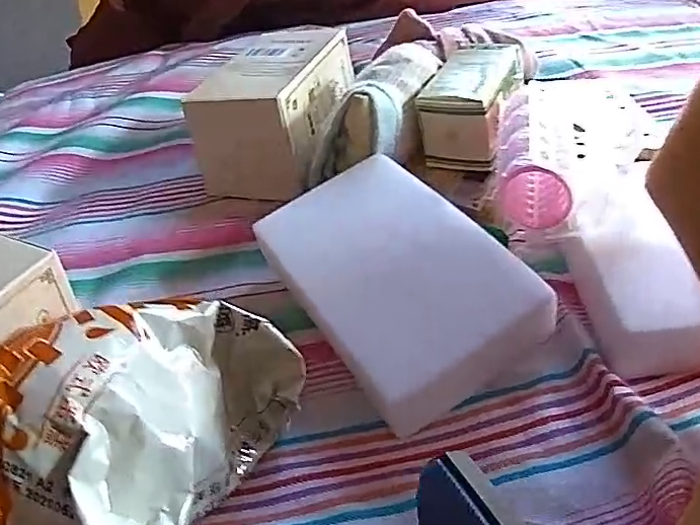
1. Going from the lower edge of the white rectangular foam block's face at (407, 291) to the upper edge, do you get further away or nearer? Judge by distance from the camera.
further away
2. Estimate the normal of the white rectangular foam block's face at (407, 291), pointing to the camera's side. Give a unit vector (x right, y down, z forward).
x=-0.19, y=-0.68, z=-0.71
